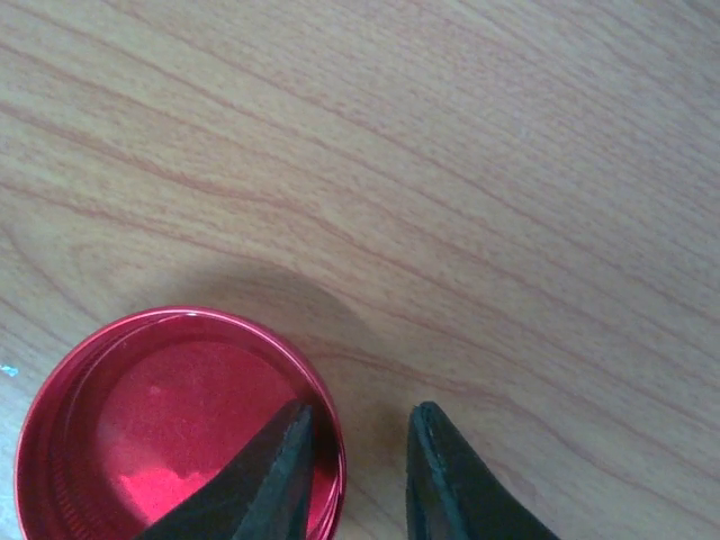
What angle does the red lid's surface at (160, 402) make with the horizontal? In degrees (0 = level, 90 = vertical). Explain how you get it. Normal (right, down, forward): (0.05, 0.07, -1.00)
Up: (0.00, 0.01, -1.00)
Result: 5 degrees
